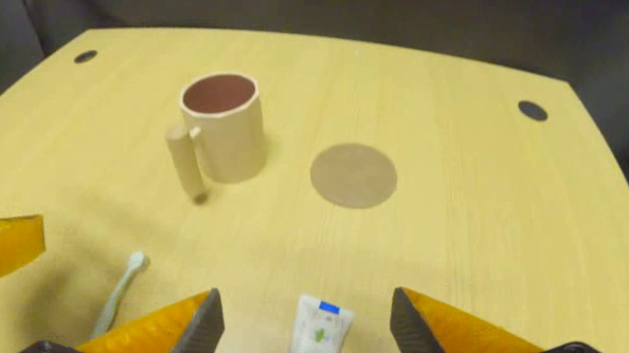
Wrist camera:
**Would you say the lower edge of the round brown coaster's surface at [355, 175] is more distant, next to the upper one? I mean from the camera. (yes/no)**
No

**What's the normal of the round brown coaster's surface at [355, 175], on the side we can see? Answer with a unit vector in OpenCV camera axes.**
[0.05, -0.63, -0.78]

